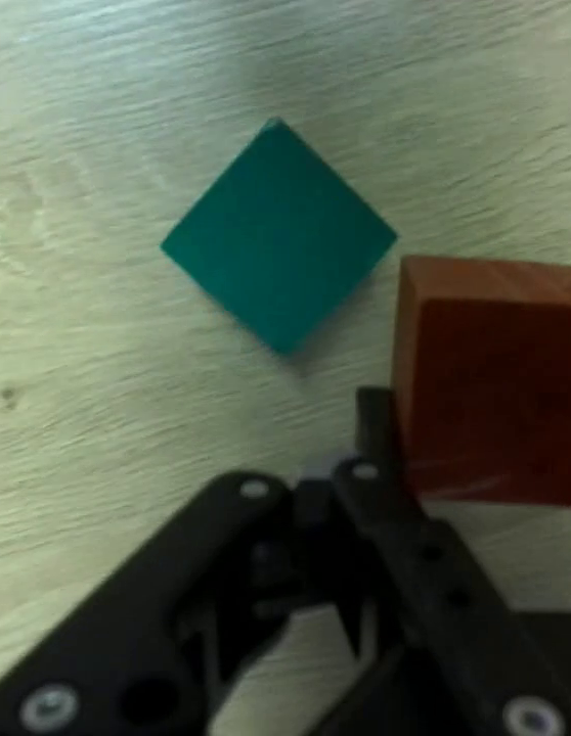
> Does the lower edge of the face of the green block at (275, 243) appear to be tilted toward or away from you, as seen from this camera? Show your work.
Normal (right, down, forward): [0.06, 0.34, -0.94]
Result: Away.
